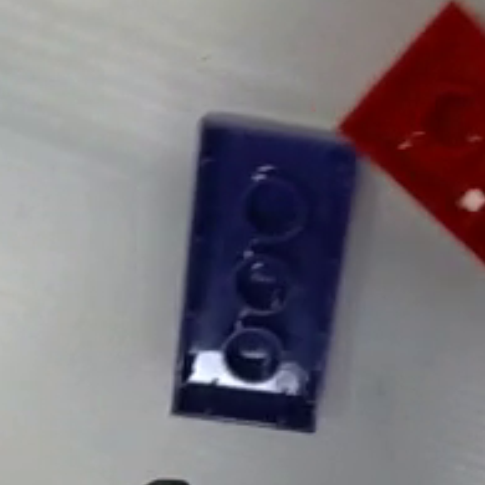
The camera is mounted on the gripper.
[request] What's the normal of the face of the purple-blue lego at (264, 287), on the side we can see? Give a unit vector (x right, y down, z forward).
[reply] (-0.01, 0.28, -0.96)
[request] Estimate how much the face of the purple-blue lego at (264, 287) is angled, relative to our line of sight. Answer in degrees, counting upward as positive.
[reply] -19
